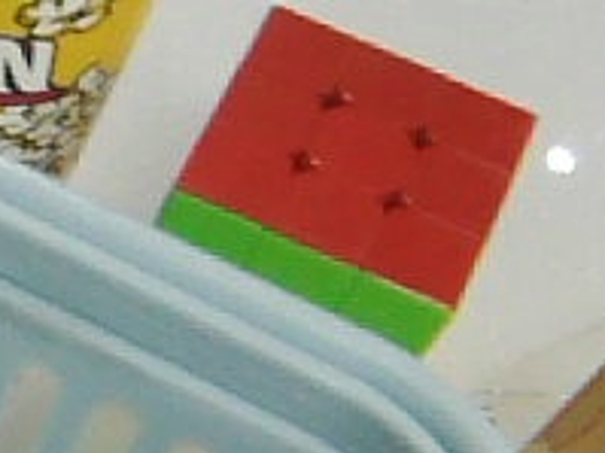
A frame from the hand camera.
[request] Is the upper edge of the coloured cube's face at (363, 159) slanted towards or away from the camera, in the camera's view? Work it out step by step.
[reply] Normal (right, down, forward): x=0.36, y=-0.64, z=-0.68
Result: Away from the camera.
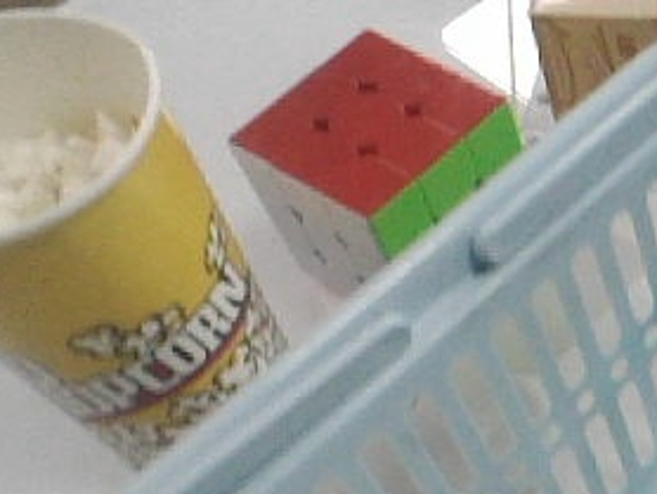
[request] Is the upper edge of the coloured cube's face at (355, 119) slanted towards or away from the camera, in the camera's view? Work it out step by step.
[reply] Normal (right, down, forward): x=-0.32, y=-0.65, z=-0.69
Result: Away from the camera.
